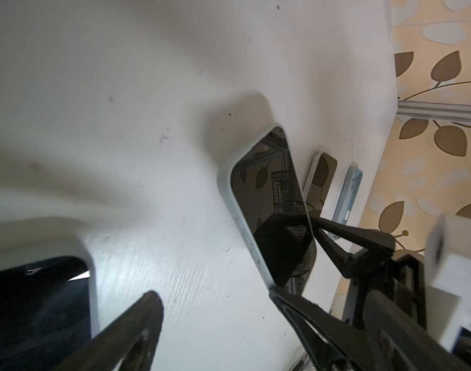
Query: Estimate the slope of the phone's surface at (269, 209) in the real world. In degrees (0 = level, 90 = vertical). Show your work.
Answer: Normal (right, down, forward): [0.70, 0.04, -0.71]
Up: [0.68, 0.29, -0.68]
Result: 14 degrees
